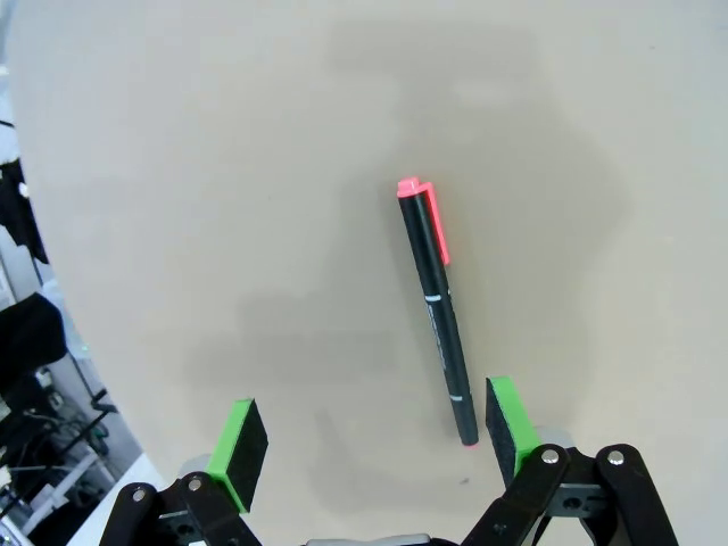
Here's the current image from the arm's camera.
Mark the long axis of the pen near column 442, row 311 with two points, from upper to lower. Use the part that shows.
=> column 410, row 177 and column 469, row 446
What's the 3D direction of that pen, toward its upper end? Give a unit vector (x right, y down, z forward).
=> [-0.27, -0.91, -0.31]
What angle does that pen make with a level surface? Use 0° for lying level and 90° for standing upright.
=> 1 degree
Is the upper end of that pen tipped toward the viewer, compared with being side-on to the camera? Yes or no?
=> Yes
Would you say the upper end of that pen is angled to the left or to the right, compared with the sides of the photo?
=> Left
